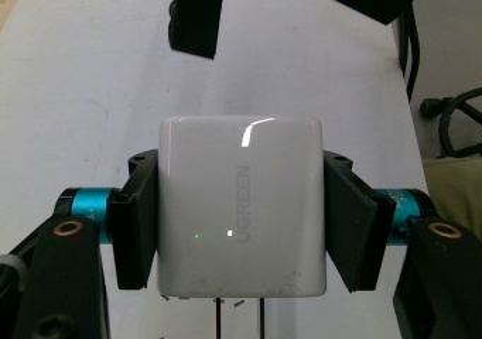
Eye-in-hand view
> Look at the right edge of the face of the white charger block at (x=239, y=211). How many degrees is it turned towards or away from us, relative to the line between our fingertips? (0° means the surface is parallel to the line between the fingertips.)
Towards us by 2°.
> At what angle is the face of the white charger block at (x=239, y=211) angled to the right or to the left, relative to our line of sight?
To the right by 4°.
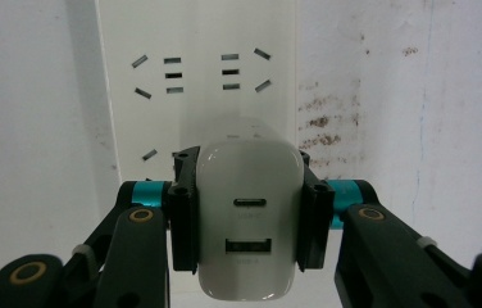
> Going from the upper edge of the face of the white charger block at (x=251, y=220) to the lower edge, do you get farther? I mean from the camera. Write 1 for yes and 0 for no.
1
